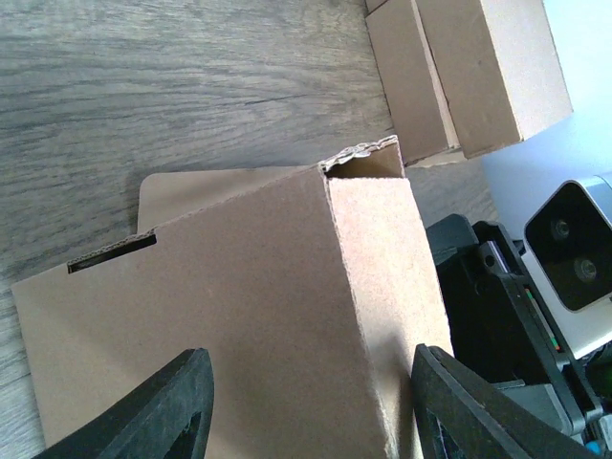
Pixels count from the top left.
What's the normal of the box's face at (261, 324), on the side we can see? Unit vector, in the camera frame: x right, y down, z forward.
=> [-0.52, 0.05, -0.85]
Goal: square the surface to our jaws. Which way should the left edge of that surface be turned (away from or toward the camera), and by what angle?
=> turn it toward the camera by 31°
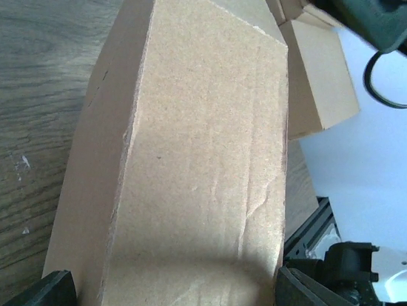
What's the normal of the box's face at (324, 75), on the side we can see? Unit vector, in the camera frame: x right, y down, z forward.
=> [0.73, -0.24, -0.64]
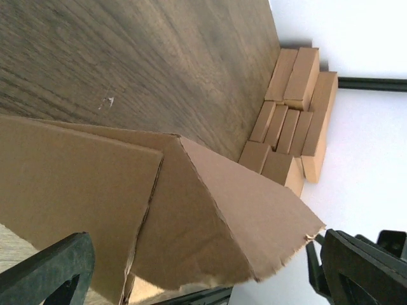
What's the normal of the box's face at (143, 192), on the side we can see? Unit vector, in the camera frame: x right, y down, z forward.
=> [-0.45, -0.22, -0.87]
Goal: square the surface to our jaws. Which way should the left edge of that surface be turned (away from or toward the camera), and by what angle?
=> turn it toward the camera by 26°
